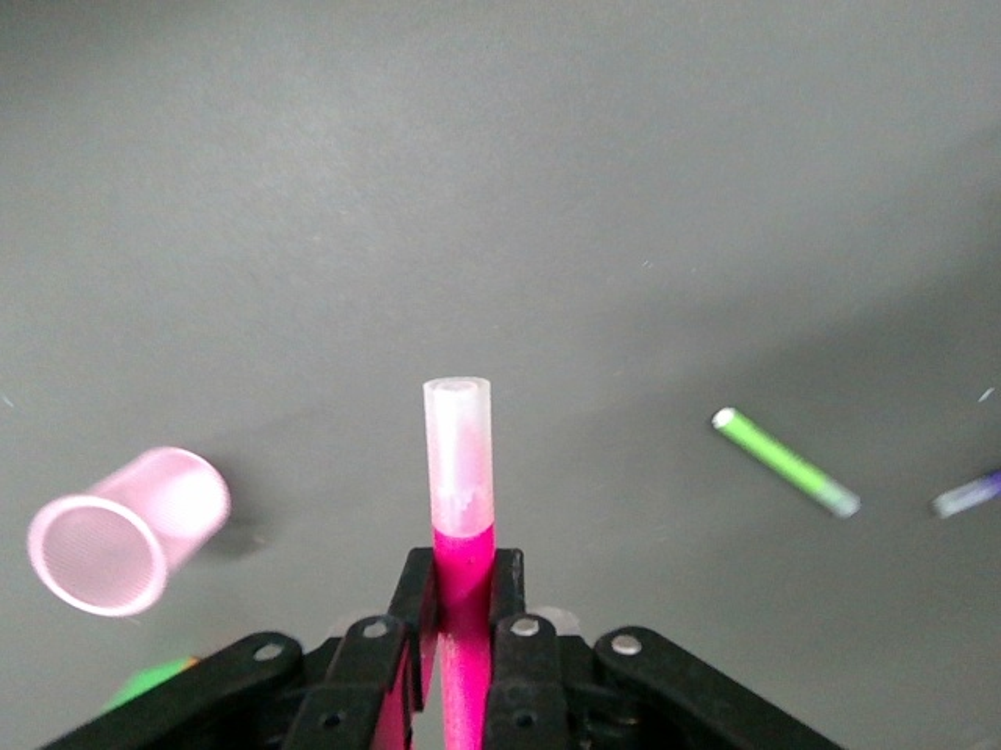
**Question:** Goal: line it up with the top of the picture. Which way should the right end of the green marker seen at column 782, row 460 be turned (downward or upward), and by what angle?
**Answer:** turn it up by 35 degrees

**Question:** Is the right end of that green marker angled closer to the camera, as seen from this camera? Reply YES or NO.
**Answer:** NO

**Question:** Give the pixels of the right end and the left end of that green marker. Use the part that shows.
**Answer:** column 856, row 512 and column 716, row 413

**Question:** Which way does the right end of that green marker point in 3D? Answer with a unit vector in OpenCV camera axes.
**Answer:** [0.83, 0.55, 0.11]

